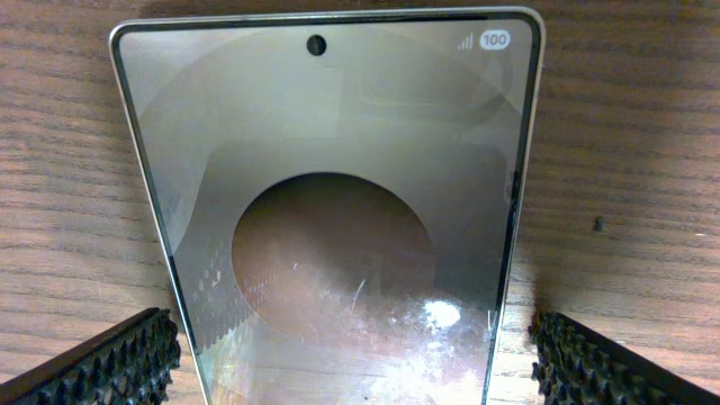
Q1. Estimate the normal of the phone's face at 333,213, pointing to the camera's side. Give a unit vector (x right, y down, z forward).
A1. x=-0.05, y=0.40, z=-0.91

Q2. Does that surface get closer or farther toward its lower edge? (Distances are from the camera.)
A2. farther

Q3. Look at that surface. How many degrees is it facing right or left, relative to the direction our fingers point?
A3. 2° left

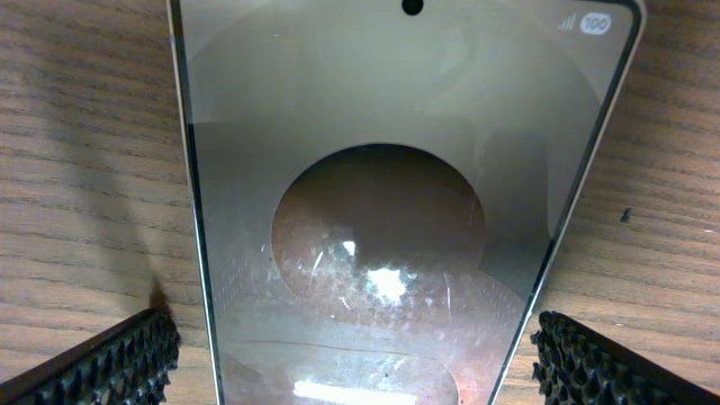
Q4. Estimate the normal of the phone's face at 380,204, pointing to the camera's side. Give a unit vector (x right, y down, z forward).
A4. x=0.05, y=0.45, z=-0.89

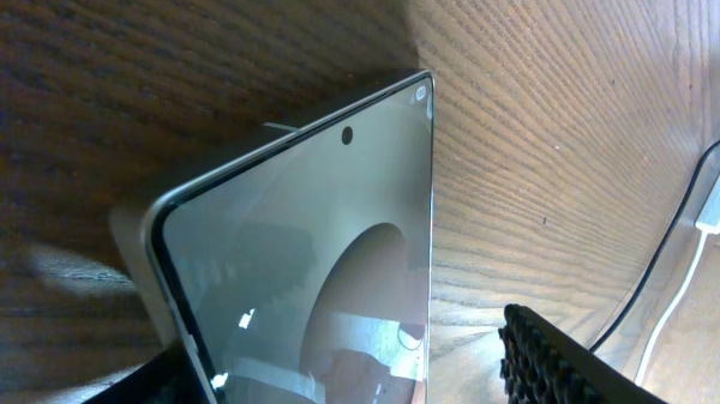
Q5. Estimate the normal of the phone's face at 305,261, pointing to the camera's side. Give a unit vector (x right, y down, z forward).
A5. x=0.75, y=0.28, z=-0.60

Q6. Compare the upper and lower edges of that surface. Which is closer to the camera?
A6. upper

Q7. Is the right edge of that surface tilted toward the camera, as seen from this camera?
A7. no

